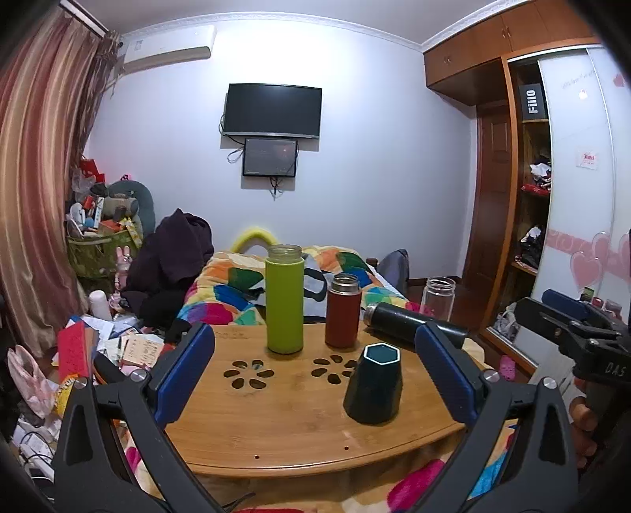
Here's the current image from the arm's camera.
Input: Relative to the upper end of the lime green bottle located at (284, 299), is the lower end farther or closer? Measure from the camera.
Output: Farther.
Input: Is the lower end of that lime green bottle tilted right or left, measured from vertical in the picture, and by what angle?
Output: 0 degrees.
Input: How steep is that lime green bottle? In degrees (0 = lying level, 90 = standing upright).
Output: 90 degrees.
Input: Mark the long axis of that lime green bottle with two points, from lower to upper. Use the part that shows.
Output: (285, 353) and (285, 244)
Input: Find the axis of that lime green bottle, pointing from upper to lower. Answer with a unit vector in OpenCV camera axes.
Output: x=-0.05, y=0.98, z=0.21
